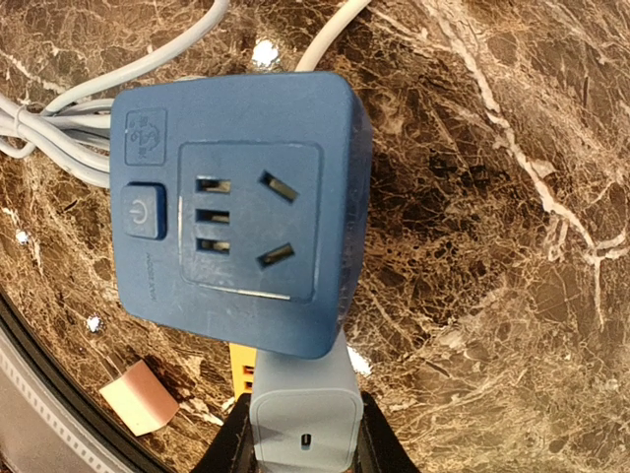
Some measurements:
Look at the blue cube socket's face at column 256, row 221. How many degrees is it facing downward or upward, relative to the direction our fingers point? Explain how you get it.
Normal (right, down, forward): (-0.20, 0.20, -0.96)
Fingers: (-0.02, -0.43, 0.90)
Result: up by 14°
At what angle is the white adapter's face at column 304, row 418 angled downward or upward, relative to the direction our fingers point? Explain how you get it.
Normal (right, down, forward): (0.04, 0.30, -0.95)
Fingers: (-0.02, -0.43, 0.90)
Result: up by 8°
